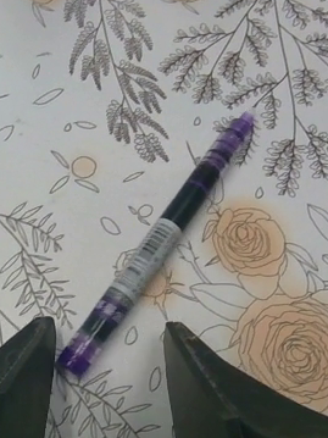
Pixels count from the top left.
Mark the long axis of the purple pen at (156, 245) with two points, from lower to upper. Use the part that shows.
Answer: (67, 371) and (249, 112)
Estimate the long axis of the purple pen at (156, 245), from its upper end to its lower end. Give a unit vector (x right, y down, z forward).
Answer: (-0.51, 0.72, -0.47)
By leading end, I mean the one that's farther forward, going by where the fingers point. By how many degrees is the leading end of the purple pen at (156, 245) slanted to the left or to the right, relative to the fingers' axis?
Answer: 34 degrees right
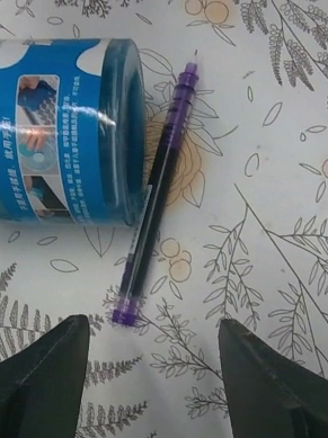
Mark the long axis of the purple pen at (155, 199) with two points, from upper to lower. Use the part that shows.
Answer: (191, 62) and (122, 324)
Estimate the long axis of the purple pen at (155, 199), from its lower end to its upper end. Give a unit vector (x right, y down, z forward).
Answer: (0.24, -0.94, 0.22)
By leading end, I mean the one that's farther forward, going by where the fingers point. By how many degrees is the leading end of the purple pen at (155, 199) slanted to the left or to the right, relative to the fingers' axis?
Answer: 17 degrees right
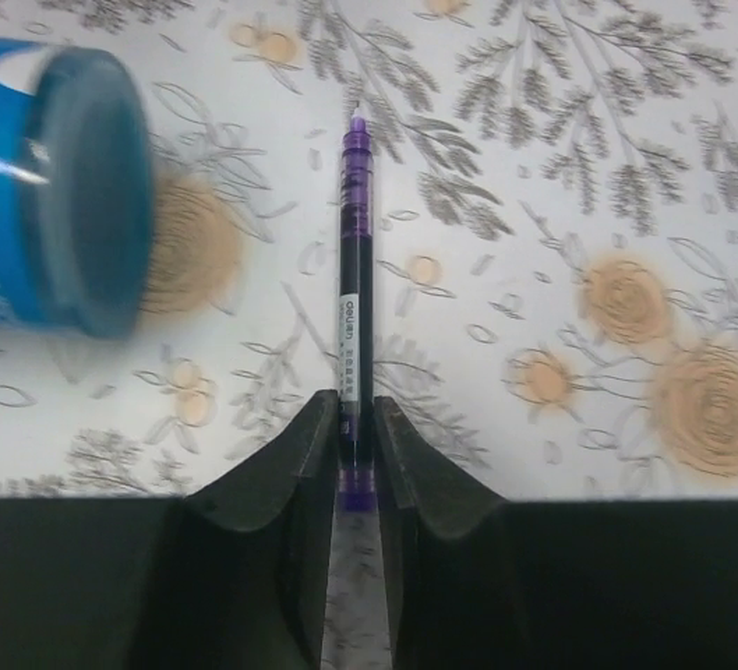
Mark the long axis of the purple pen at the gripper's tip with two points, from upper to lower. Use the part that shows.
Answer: (357, 113) and (355, 510)
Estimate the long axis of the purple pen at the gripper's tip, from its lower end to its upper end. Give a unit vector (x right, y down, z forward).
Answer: (0.00, -0.97, 0.24)
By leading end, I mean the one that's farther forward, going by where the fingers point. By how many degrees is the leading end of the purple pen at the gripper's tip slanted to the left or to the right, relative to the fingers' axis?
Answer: 0 degrees
